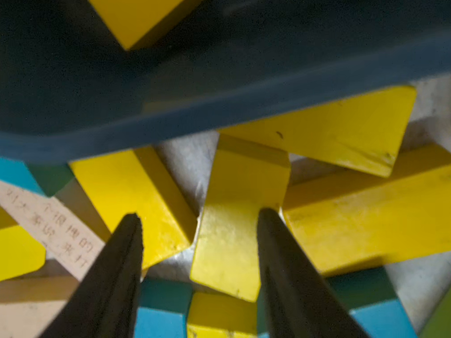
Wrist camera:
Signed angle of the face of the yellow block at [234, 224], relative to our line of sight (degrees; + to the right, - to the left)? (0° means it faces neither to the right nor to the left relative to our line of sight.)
-5
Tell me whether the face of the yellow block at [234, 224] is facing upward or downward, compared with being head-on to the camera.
Downward.
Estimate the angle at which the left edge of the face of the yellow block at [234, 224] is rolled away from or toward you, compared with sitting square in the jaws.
10° away from me.
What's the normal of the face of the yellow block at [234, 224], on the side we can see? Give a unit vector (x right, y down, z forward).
(-0.09, 0.46, -0.88)
